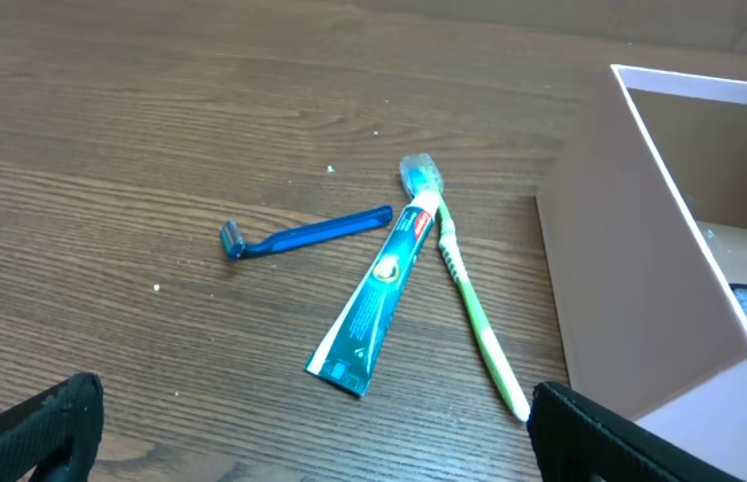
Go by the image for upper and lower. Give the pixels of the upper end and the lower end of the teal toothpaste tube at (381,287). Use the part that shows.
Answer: (431,190) and (331,384)
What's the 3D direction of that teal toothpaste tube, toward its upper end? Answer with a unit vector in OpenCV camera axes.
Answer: [0.41, -0.73, 0.55]
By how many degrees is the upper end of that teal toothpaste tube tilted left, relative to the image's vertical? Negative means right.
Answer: -27
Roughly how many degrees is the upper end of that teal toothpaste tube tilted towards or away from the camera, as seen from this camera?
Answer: away from the camera by 30°
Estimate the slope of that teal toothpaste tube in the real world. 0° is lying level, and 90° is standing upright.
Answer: 7°
